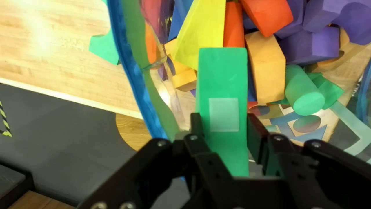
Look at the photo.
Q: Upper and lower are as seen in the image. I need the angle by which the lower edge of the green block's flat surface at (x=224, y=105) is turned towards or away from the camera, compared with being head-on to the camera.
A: Towards the camera by 2 degrees.
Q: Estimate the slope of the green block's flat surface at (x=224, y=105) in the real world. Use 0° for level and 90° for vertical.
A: 27 degrees.
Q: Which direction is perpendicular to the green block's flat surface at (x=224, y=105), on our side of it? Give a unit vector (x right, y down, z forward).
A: (-0.06, -0.03, -1.00)
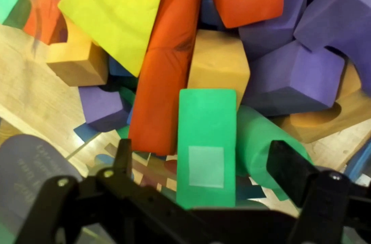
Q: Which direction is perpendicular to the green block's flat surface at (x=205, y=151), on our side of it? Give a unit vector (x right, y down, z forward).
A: (-0.07, -0.06, -1.00)
